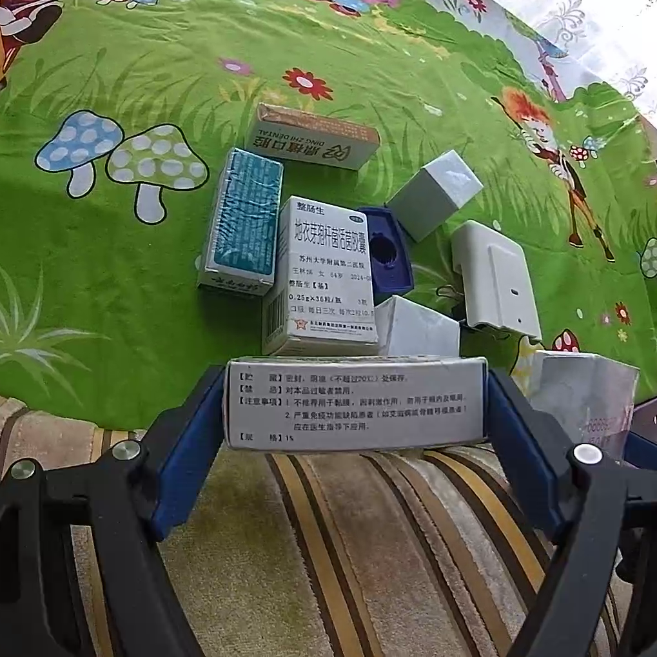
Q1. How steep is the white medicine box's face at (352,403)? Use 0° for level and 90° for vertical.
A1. 22°.

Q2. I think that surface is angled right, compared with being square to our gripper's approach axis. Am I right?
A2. Yes.

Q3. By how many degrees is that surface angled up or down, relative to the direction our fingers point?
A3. 31° up.

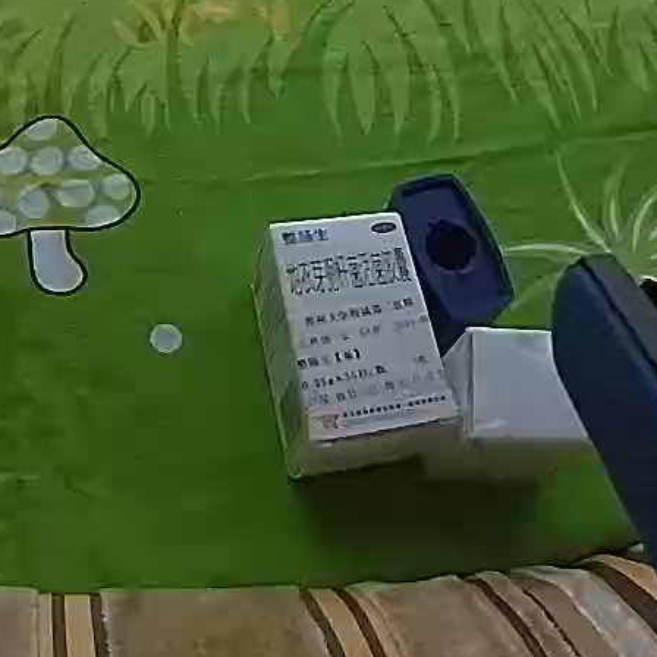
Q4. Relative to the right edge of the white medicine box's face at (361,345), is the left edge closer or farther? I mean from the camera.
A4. Closer.

